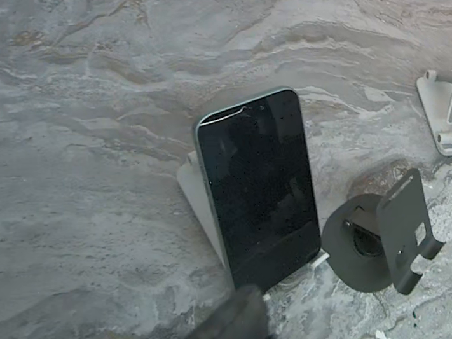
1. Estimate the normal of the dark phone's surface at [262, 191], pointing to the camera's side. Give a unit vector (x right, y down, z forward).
(0.38, 0.35, -0.85)
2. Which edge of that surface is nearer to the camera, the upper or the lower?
upper
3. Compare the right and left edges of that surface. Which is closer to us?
left
